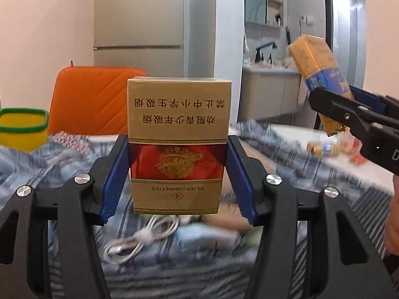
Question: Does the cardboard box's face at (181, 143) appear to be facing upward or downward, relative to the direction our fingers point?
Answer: Upward

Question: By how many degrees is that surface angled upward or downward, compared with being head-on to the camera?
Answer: 20 degrees downward

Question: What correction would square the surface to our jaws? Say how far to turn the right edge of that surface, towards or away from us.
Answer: Turn it 1 degree away from us

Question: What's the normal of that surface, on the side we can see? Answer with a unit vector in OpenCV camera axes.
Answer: [0.11, 0.37, -0.92]

